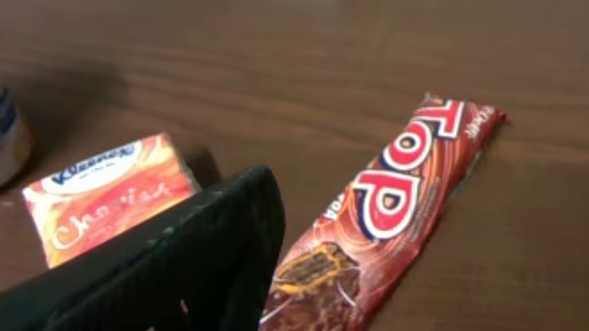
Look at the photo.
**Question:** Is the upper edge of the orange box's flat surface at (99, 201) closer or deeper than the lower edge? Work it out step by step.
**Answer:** Normal (right, down, forward): x=-0.25, y=-0.60, z=-0.76
Result: deeper

